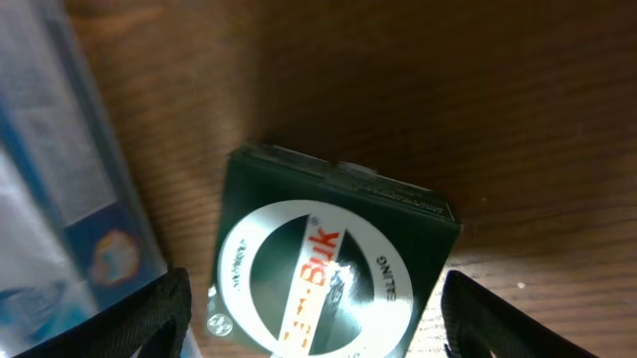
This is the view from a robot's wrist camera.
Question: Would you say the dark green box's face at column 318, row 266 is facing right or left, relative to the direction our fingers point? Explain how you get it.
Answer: Normal (right, down, forward): x=-0.16, y=0.25, z=-0.95
Fingers: x=0.00, y=-0.42, z=0.91
Result: Left

